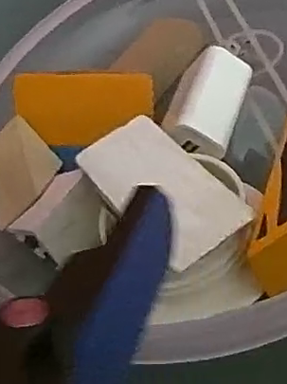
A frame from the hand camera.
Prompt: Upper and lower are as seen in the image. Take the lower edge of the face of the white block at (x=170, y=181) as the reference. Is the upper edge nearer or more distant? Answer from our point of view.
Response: More distant

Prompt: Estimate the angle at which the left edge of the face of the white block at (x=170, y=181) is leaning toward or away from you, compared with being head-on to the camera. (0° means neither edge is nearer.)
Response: 16 degrees away from me

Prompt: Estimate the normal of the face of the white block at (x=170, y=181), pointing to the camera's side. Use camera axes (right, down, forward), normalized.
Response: [-0.27, -0.53, -0.80]

